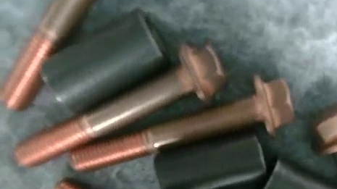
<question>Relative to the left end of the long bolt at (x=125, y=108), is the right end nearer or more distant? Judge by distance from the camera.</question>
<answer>Nearer.</answer>
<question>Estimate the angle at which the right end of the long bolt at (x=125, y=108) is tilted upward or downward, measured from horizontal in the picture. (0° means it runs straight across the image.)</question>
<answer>26° up.</answer>
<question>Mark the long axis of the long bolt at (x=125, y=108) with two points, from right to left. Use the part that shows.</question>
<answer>(x=220, y=62) and (x=16, y=161)</answer>
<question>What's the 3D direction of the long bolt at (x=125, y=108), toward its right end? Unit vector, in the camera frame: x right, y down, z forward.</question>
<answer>(0.87, -0.43, -0.25)</answer>
